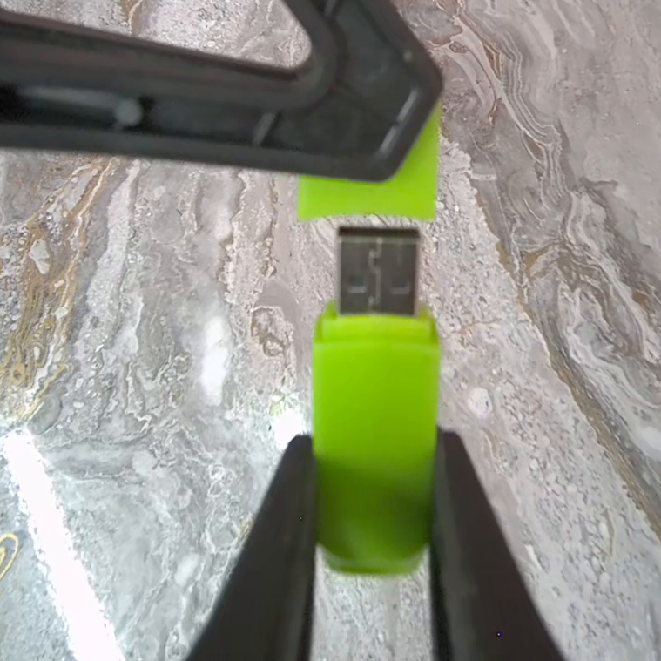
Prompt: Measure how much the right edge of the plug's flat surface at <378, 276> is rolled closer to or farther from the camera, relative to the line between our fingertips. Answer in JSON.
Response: {"direction": "none", "degrees": 0}

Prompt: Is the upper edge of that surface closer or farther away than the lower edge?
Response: Closer.

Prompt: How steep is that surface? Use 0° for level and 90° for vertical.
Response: 39 degrees.

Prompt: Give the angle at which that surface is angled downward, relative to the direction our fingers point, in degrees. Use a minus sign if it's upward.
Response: -13

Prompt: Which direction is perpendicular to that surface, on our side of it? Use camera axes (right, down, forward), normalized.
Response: x=-0.07, y=0.51, z=-0.86

